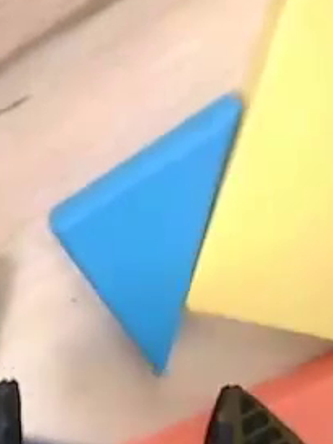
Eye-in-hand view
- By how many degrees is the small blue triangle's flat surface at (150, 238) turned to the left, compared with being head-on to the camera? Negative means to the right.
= -5
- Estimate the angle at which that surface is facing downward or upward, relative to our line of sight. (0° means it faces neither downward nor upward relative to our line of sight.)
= 22 degrees downward
